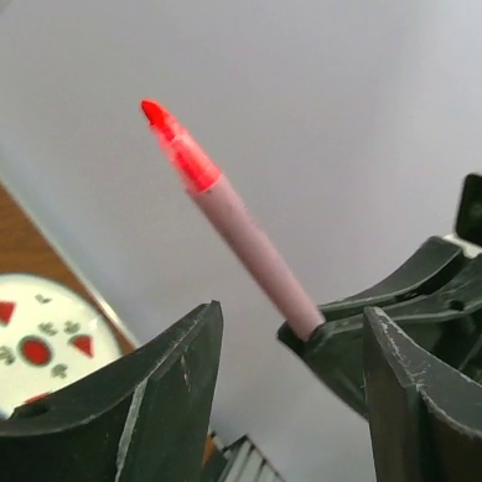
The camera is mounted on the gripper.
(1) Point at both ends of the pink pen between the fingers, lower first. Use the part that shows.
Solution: (315,333) and (145,99)
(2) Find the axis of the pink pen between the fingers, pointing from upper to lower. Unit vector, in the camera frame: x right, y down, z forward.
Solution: [0.48, 0.65, 0.59]
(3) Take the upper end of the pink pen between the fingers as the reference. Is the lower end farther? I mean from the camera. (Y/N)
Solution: Y
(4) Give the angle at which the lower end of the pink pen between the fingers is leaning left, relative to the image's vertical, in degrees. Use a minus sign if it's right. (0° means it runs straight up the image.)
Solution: -36
